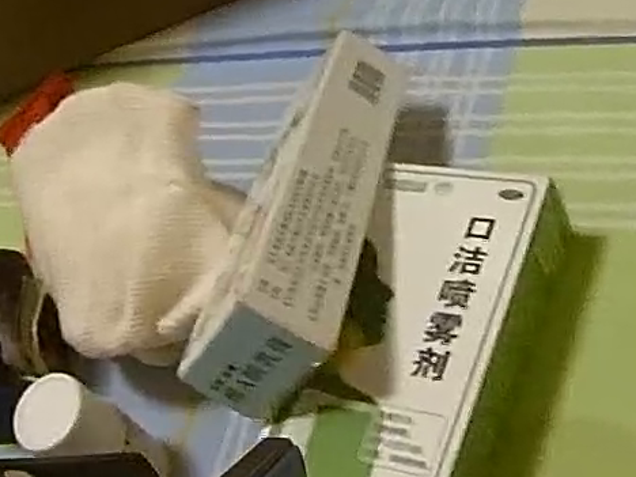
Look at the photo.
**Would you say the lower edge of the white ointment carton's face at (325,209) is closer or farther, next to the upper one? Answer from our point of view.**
Closer

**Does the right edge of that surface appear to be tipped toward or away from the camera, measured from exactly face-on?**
Away from the camera

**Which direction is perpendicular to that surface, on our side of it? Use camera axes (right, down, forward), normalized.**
[0.47, -0.57, -0.67]

